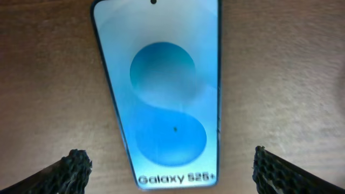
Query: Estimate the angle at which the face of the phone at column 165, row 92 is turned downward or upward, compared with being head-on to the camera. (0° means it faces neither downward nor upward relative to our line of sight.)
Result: 24° down
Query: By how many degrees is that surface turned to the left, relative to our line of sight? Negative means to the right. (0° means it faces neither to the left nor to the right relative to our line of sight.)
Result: 4
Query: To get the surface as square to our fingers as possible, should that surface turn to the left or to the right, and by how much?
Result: turn it 1° right
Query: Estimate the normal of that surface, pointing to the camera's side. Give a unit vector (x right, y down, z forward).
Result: (-0.02, 0.42, -0.91)
